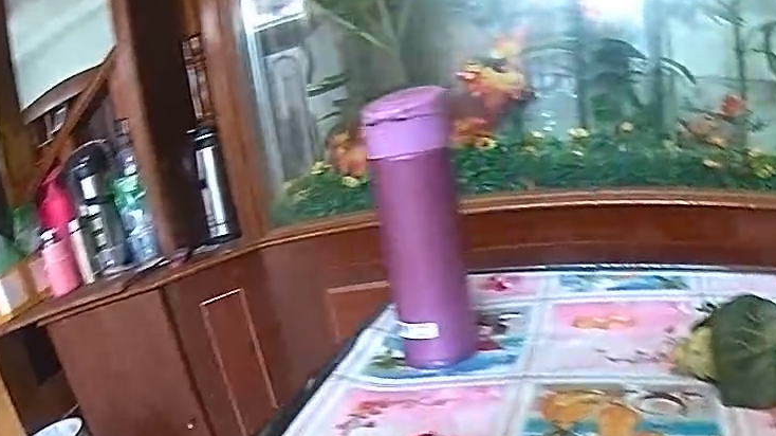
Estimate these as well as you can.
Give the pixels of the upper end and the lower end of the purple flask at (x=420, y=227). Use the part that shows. (x=402, y=89) and (x=441, y=367)
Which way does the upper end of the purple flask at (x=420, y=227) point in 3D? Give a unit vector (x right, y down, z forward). [-0.17, -0.97, -0.16]
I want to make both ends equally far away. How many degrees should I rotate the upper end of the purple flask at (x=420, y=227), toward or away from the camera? turn it 11° away from the camera
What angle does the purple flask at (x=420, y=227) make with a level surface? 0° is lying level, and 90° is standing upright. 90°
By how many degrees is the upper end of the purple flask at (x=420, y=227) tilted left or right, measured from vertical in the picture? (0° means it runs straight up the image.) 8° left
